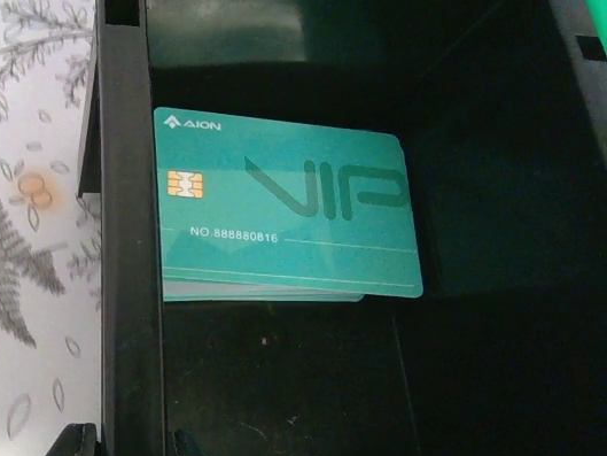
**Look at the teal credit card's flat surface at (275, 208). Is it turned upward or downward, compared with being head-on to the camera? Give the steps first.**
Normal (right, down, forward): (0.45, -0.34, -0.83)
Result: up

